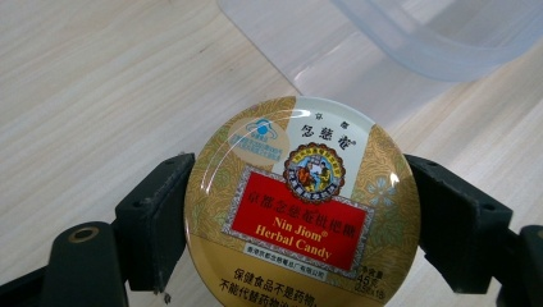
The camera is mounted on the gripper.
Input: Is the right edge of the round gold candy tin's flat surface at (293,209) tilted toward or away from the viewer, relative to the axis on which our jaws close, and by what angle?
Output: 0°
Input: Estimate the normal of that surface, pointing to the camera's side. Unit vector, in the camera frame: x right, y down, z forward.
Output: [0.00, -0.09, -1.00]
